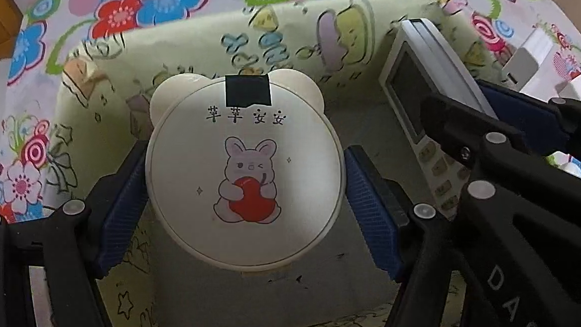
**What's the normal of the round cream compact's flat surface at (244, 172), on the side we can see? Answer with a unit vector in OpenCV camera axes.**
x=0.28, y=-0.21, z=-0.94

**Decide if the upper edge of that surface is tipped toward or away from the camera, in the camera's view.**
Away

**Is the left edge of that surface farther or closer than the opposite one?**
Closer

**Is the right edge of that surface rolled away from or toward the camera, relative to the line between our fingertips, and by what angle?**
Away by 8°

